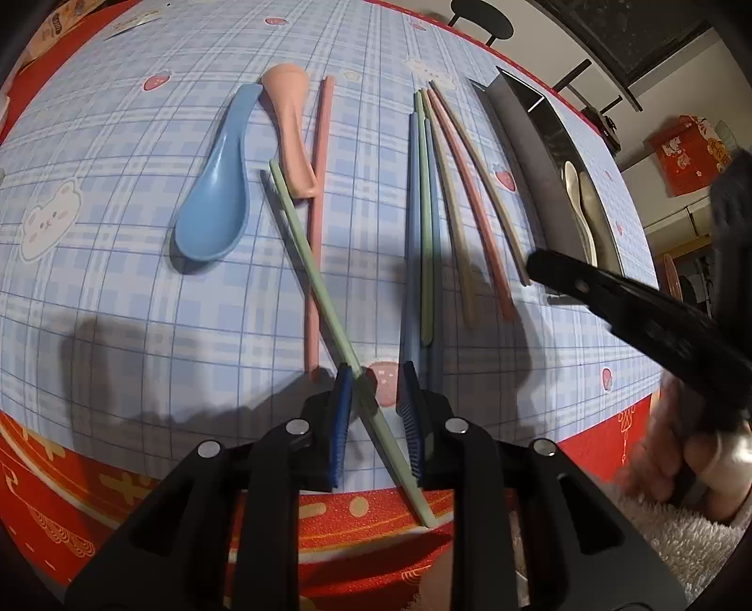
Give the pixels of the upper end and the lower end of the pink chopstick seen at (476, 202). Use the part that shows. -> (428, 89) and (509, 321)
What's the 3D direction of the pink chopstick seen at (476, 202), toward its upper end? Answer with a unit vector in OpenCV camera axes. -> (-0.17, -0.97, 0.18)
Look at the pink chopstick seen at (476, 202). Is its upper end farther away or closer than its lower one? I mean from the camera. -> farther away
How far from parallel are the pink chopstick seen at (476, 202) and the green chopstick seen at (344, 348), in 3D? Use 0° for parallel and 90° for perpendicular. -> 15 degrees
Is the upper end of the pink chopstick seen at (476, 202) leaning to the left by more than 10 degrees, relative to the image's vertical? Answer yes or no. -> yes
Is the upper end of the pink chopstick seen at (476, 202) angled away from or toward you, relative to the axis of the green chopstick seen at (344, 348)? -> away
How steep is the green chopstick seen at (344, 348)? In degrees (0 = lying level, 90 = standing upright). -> 3 degrees
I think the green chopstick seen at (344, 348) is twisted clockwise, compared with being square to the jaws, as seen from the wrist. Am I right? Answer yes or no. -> no
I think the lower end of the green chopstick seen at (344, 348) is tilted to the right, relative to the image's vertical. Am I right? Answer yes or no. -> yes
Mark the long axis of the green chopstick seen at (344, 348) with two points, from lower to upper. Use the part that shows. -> (431, 528) and (272, 159)
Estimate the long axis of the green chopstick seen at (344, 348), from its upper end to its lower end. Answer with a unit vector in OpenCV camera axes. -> (0.39, 0.92, -0.03)
